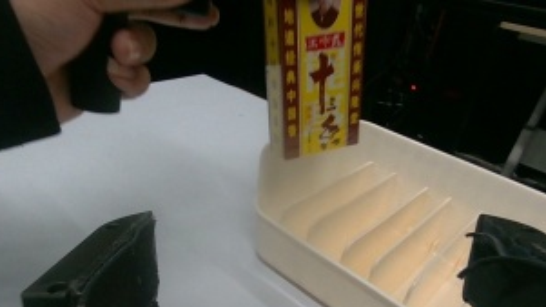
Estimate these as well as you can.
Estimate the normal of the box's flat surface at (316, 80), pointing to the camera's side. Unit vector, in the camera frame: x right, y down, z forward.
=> x=0.46, y=0.34, z=-0.82
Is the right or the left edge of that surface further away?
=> the right edge
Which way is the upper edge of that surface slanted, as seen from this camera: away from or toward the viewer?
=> toward the viewer
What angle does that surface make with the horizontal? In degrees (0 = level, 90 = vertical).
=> 84°
